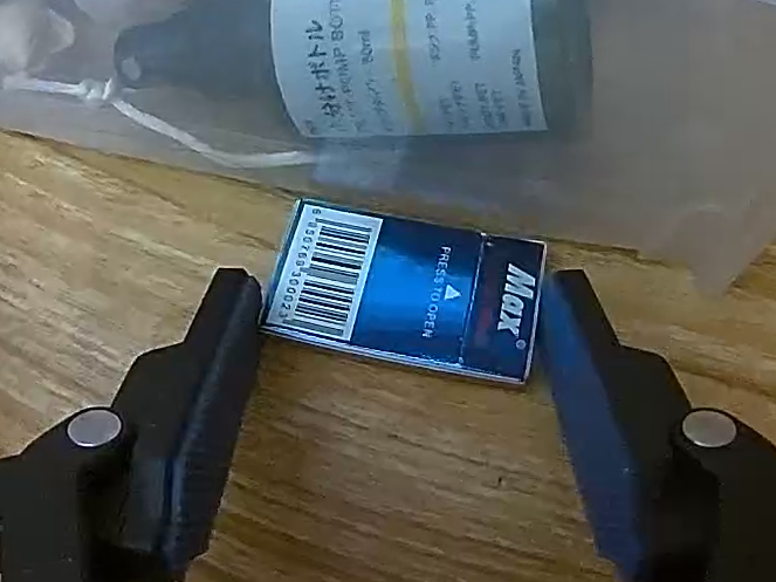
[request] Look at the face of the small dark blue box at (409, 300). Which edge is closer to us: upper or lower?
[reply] lower
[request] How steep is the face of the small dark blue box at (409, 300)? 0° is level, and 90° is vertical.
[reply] 2°
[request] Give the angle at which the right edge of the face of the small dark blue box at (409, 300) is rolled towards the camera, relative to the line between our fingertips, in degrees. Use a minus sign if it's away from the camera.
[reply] 1
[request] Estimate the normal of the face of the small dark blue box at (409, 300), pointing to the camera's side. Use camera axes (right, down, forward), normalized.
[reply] [-0.02, -0.36, -0.93]
